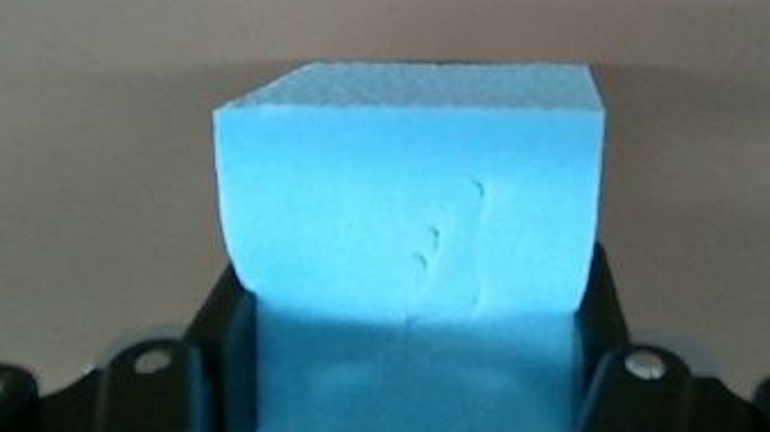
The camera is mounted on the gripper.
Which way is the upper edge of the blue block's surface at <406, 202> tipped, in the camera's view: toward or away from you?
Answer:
Toward.
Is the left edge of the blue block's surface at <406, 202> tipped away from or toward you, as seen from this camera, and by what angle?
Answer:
Away by 8 degrees.
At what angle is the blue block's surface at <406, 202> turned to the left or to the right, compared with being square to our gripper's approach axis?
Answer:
Left by 3 degrees.
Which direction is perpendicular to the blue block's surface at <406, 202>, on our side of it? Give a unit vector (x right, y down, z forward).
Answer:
(-0.15, 0.36, -0.92)
